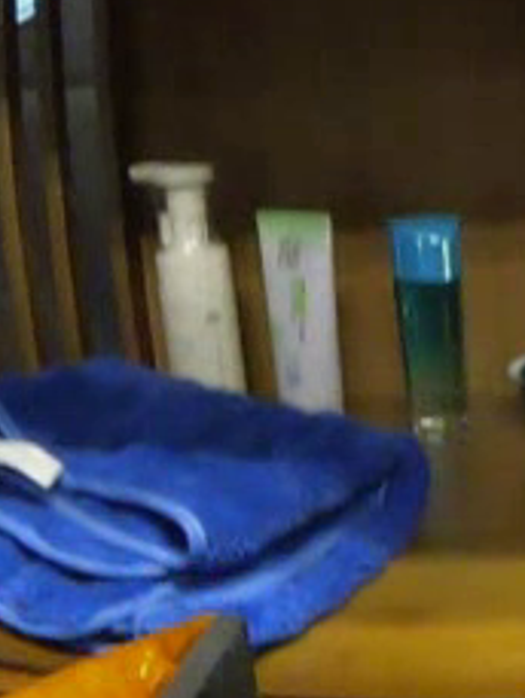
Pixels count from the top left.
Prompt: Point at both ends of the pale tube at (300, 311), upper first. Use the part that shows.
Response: (291, 206) and (311, 415)

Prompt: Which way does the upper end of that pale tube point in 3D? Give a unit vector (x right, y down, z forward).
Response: (-0.09, -0.98, -0.16)

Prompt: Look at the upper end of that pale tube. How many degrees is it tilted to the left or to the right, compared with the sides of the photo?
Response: left by 6 deg

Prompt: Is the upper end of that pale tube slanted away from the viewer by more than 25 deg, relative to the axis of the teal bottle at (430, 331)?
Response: nope

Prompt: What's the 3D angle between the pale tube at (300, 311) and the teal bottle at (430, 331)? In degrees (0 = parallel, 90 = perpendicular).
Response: 16 deg

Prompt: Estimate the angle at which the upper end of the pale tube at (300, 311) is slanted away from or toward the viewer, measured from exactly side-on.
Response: toward by 7 deg

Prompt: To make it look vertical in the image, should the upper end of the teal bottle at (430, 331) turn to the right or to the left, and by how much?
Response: turn it right by 5 deg

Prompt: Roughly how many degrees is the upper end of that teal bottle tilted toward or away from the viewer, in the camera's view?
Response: toward by 25 deg

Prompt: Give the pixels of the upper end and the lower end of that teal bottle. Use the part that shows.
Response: (419, 216) and (441, 445)

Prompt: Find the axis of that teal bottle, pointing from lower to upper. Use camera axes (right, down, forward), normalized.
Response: (-0.13, -0.90, -0.41)

